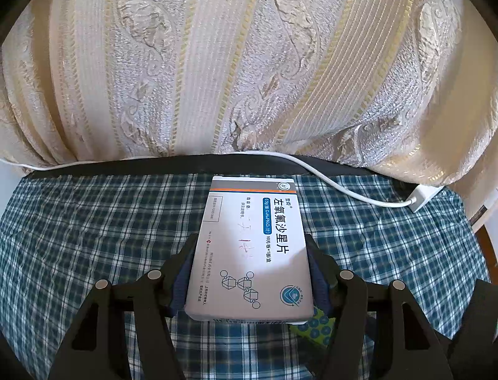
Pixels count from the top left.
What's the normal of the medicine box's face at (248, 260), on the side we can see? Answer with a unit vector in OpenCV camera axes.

x=0.02, y=-0.69, z=-0.72

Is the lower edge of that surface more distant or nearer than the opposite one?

Nearer

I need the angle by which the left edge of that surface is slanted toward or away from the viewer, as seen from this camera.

Toward the viewer by 1°

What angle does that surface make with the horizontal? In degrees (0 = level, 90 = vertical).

3°

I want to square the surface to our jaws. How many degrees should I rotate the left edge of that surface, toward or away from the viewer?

0°

